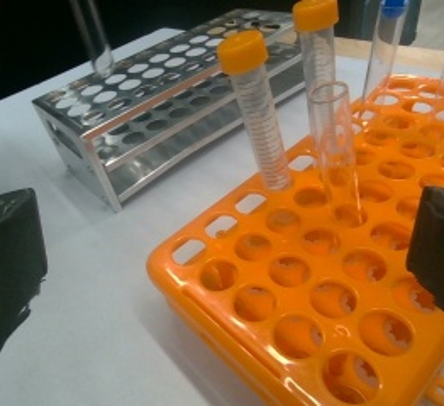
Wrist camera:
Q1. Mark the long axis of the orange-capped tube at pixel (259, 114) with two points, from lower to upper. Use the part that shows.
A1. (280, 189) and (236, 34)

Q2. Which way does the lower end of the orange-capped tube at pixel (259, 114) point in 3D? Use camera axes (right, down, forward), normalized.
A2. [0.30, 0.69, 0.66]

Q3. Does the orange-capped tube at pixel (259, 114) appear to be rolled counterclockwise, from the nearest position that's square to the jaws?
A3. yep

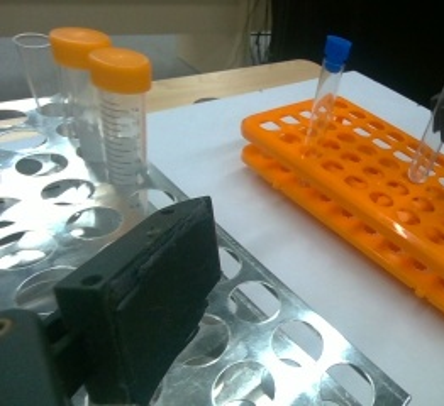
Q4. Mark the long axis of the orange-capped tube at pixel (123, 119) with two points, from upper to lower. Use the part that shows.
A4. (118, 48) and (127, 187)

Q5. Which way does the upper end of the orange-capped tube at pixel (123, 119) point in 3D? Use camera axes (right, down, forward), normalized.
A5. [0.10, -0.71, -0.70]

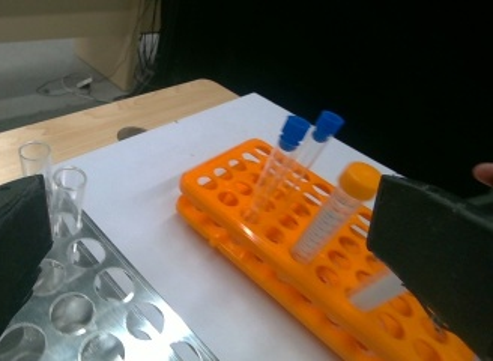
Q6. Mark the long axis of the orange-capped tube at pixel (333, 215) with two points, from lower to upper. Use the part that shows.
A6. (296, 260) and (372, 167)

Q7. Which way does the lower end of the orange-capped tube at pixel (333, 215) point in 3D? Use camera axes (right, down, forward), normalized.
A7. [-0.30, 0.68, 0.67]

